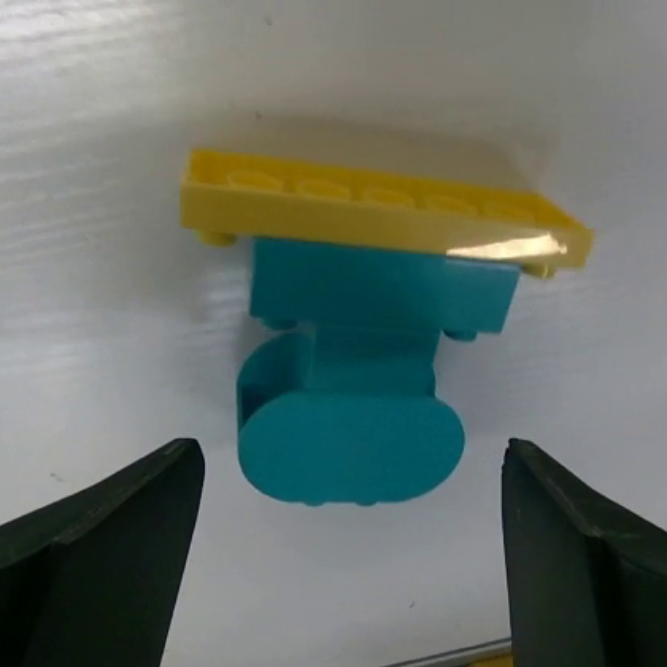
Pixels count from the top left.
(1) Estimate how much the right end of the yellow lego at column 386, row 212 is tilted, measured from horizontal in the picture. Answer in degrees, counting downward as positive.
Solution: 7
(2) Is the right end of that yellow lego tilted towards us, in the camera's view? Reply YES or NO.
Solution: NO
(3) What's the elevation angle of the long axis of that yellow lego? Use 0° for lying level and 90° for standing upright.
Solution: 1°
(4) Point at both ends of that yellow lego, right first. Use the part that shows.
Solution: column 592, row 239 and column 181, row 187
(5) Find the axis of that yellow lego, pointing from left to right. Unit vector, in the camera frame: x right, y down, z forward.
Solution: [0.98, 0.08, 0.18]
